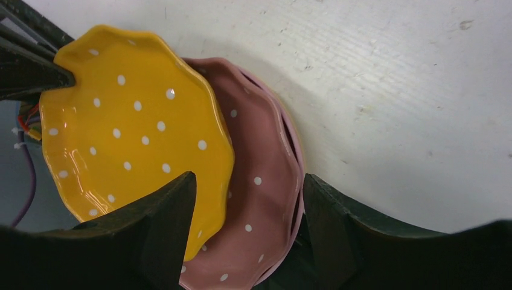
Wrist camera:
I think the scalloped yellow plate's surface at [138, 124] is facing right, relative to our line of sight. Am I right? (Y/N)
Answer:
N
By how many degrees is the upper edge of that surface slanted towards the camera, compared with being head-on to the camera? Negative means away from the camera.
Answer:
14
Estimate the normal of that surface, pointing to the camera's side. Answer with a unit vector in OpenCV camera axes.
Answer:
x=-0.35, y=0.23, z=-0.91
